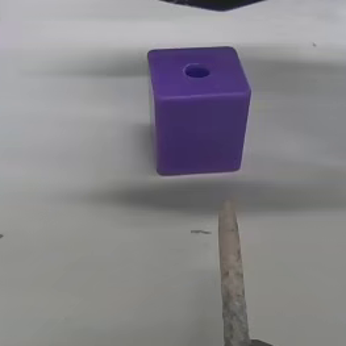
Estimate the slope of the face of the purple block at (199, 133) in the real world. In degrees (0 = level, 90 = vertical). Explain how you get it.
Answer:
Normal (right, down, forward): x=0.08, y=0.63, z=-0.77
Up: x=-0.01, y=-0.78, z=-0.62
Result: 89 deg
